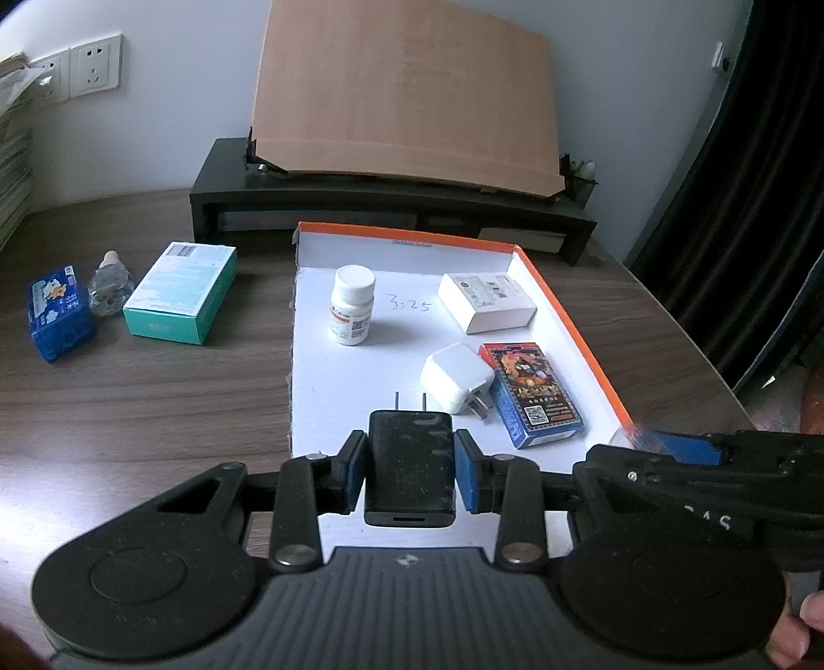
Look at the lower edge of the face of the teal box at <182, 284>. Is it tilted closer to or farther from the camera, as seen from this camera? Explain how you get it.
Normal (right, down, forward): (0.23, -0.71, -0.67)
Result: Closer.
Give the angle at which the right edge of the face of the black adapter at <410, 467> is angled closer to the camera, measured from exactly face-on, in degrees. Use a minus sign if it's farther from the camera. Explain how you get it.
Normal (right, down, forward): (0.02, -0.66, -0.75)
Result: -1
